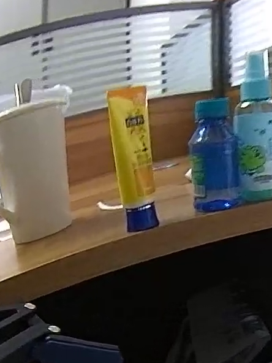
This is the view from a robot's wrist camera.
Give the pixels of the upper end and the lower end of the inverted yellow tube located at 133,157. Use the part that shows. 125,84 and 145,230
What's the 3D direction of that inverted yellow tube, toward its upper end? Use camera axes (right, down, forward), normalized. x=-0.20, y=-0.98, z=-0.08
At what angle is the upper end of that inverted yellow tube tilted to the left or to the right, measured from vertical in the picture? to the left by 8°
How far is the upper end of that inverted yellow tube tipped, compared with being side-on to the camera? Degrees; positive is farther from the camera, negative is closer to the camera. -2
